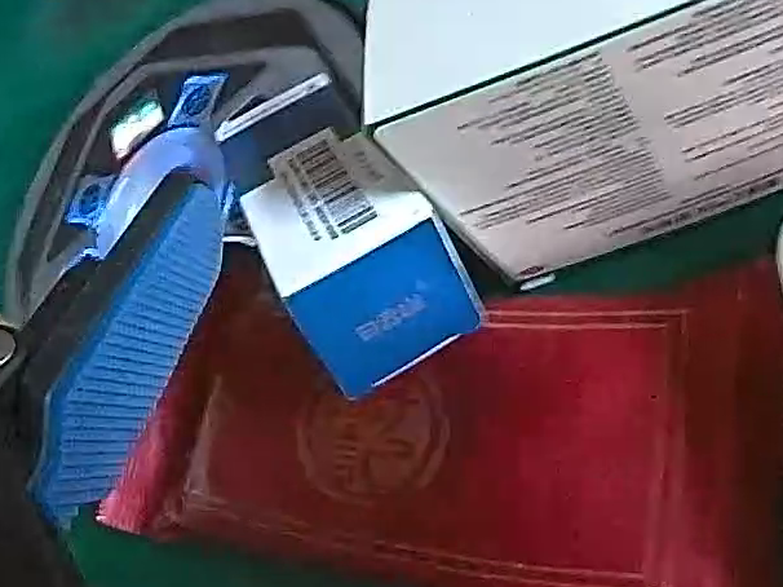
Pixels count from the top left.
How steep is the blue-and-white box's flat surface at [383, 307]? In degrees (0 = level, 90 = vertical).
76°
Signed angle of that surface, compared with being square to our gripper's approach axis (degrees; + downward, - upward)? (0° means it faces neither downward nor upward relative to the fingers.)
2
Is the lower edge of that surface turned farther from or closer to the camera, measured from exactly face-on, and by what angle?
41° farther
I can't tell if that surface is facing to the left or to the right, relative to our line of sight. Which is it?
right
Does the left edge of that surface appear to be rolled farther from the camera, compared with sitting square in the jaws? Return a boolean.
false
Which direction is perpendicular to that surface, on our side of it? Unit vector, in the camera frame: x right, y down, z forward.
[0.31, 0.61, -0.73]
